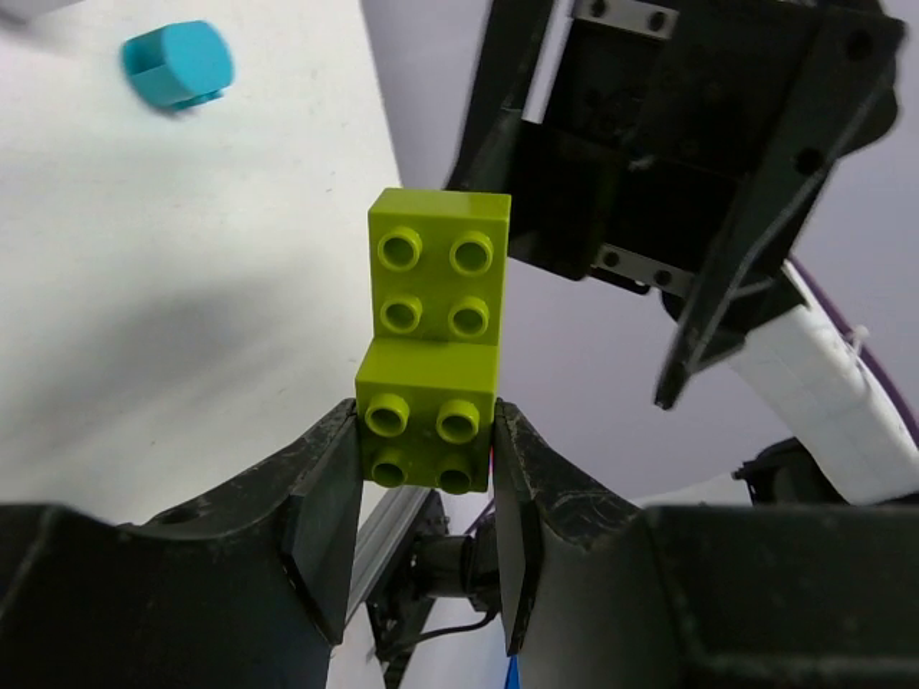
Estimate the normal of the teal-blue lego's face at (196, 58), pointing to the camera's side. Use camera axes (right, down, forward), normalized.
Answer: (0.94, -0.08, -0.32)
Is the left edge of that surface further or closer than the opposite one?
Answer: Closer
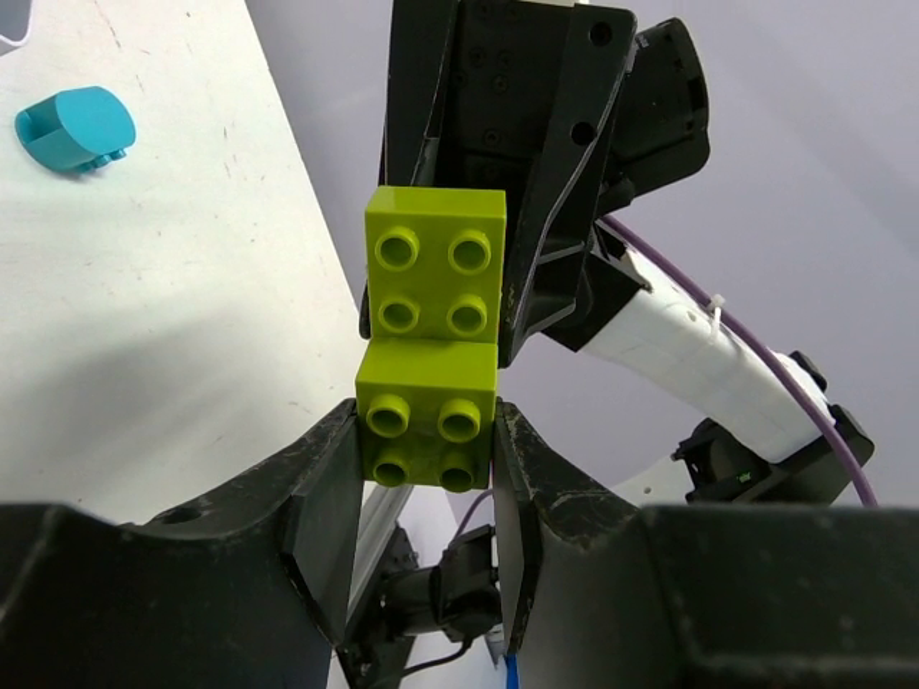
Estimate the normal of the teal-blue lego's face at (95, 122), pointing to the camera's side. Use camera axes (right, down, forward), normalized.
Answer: (0.94, -0.25, -0.25)
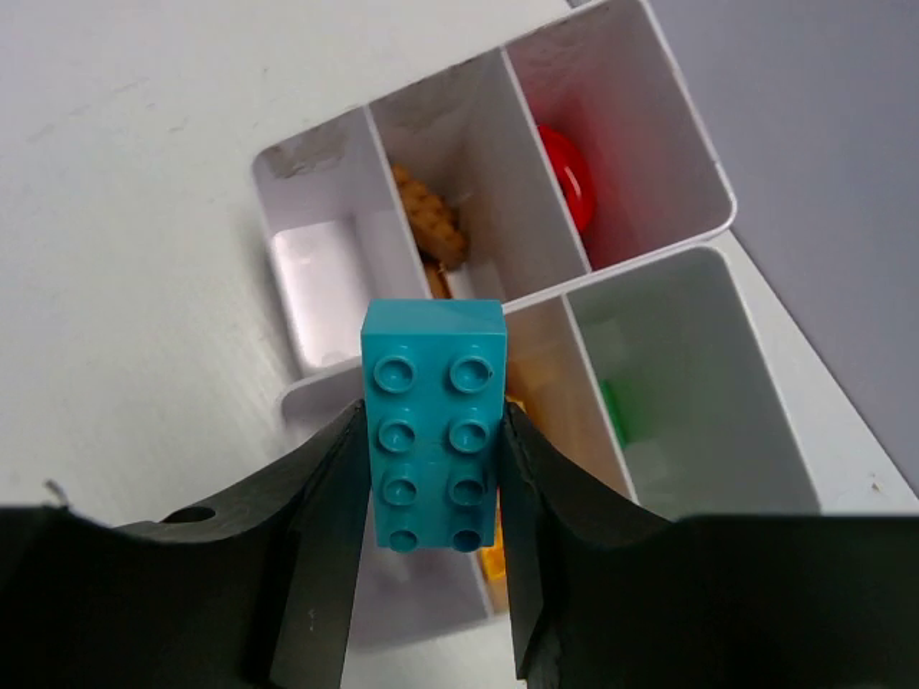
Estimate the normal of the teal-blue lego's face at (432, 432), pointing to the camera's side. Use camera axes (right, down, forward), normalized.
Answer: (-0.02, 0.35, -0.94)
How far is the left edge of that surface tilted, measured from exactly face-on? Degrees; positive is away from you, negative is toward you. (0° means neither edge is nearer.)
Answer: 4
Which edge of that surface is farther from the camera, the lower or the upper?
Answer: Lower
